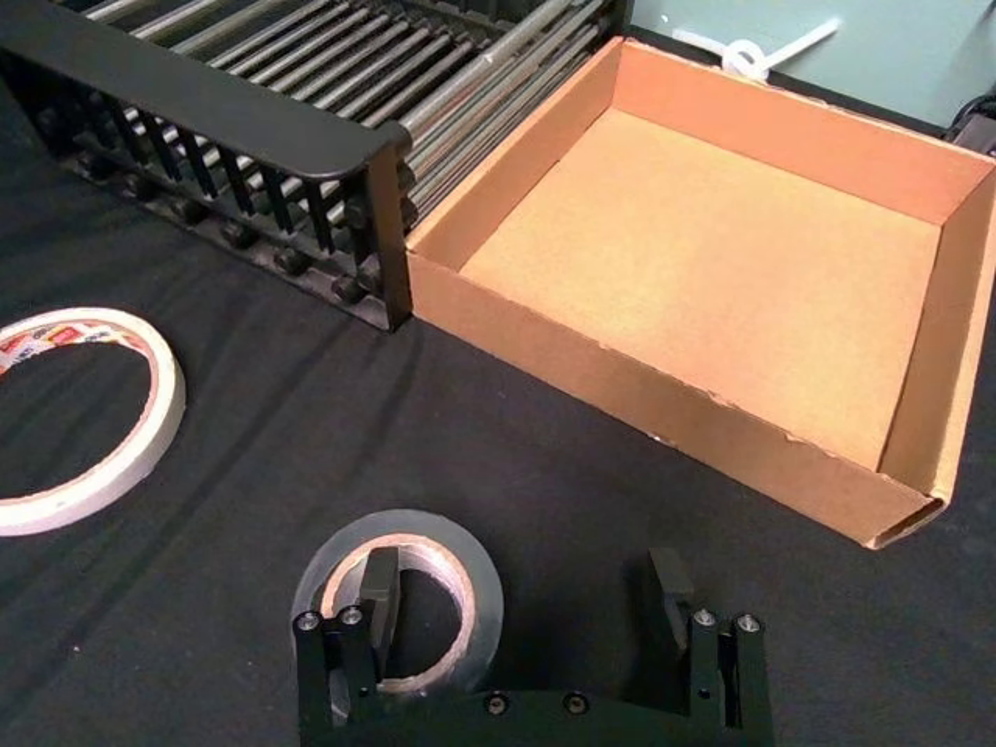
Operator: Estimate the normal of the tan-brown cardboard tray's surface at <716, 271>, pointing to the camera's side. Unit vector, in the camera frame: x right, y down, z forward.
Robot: [0.03, -0.58, -0.81]
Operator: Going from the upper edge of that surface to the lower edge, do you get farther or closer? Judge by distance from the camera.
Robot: closer
